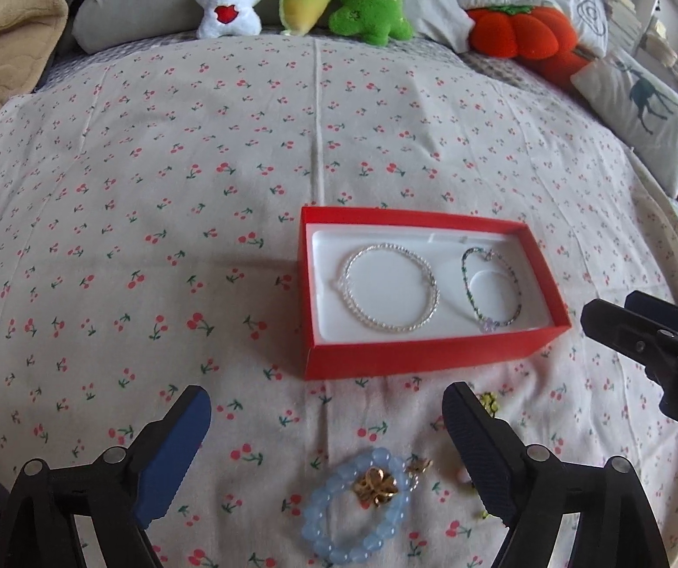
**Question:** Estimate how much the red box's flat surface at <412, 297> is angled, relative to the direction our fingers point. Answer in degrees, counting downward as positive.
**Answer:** -44

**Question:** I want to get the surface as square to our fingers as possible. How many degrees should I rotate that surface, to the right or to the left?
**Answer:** turn it 10 deg to the left

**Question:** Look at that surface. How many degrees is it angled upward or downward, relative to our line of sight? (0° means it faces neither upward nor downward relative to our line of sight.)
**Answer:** 30 deg upward

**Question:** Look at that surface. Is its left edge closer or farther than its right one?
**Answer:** closer

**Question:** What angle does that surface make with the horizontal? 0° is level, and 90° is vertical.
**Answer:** 1 deg

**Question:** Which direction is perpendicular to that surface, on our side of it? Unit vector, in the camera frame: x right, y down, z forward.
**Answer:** [0.16, -0.50, -0.85]

